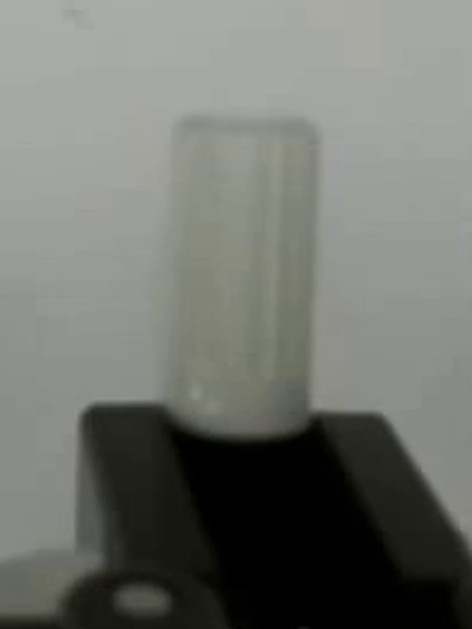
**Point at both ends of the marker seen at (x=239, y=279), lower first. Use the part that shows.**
(x=235, y=440) and (x=243, y=117)

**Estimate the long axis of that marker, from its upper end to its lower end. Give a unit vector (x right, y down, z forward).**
(-0.02, 1.00, 0.02)

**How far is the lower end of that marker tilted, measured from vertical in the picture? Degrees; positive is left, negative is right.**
1

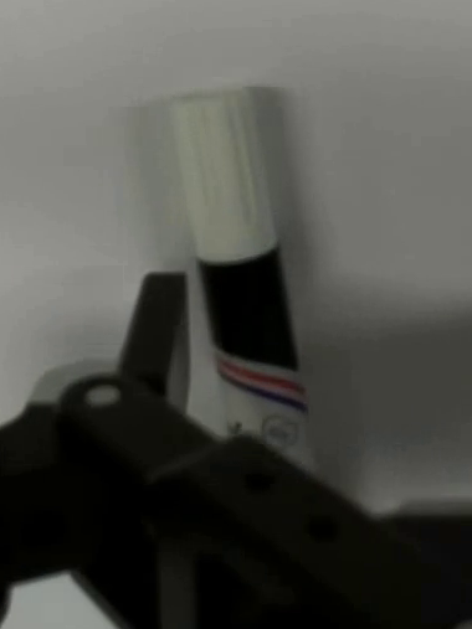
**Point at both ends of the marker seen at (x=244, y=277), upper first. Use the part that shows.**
(x=213, y=90) and (x=276, y=470)

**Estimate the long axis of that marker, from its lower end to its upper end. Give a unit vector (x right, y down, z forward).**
(-0.17, -0.97, -0.18)

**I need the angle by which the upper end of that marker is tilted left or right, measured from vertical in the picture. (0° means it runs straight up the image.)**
left by 9°

